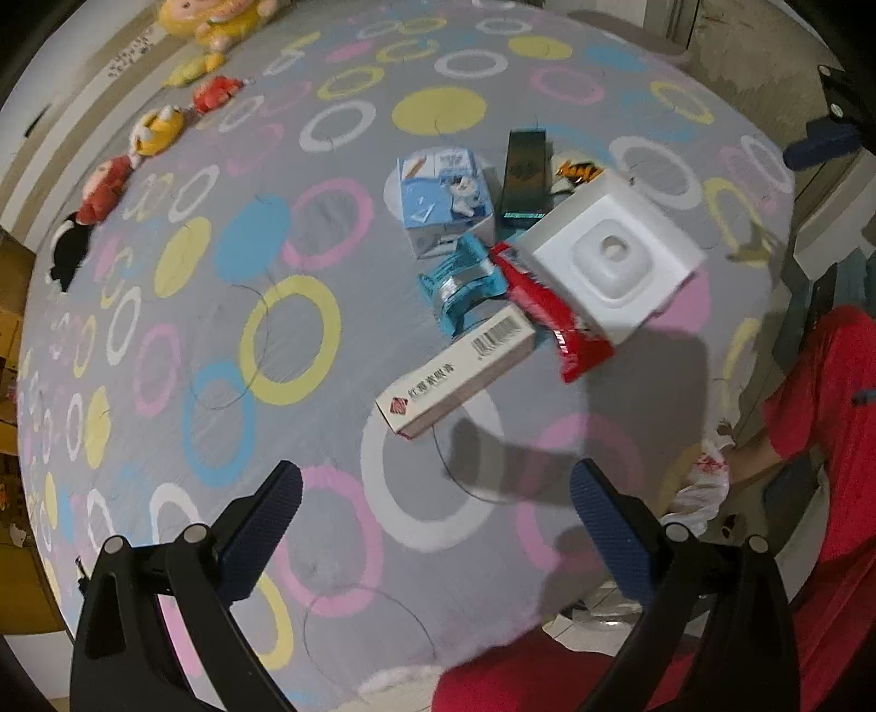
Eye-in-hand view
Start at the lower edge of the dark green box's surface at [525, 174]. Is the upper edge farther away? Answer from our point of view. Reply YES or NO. YES
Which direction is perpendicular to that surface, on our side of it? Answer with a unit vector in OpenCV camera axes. (-0.23, -0.28, -0.93)
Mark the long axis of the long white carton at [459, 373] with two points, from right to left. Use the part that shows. [530, 321] and [386, 424]
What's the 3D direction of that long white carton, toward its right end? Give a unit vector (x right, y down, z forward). (0.82, -0.58, 0.04)
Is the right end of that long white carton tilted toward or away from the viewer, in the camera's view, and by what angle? Away by 4 degrees.
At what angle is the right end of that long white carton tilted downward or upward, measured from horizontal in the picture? Up by 35 degrees.
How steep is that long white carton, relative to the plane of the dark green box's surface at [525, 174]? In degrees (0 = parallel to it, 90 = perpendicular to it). 4 degrees.
